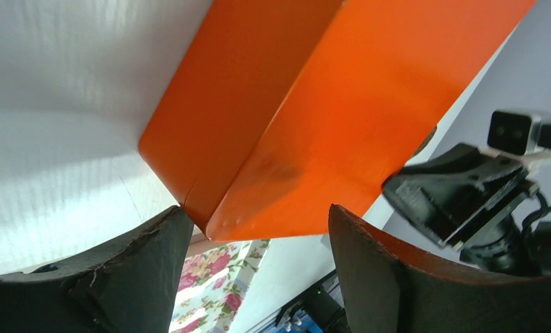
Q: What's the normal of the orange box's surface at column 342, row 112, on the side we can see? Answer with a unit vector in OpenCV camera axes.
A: (0.65, 0.55, -0.53)
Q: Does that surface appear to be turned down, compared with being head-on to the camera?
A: Yes
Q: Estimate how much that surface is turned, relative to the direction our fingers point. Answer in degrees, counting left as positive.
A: -39
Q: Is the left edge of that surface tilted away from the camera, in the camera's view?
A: No
